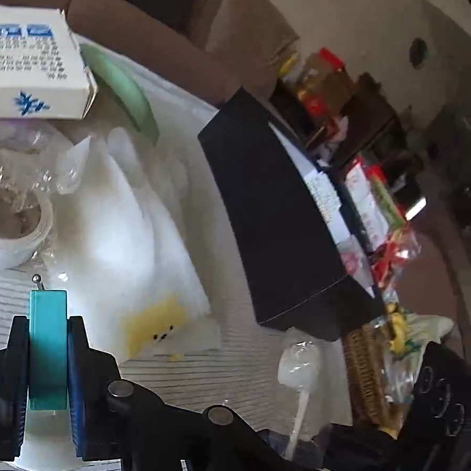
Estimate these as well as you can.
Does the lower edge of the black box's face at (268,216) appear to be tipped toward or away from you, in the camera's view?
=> toward
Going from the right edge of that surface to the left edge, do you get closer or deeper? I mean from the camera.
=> deeper
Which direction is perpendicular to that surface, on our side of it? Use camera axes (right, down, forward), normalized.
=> (-0.61, -0.28, -0.74)
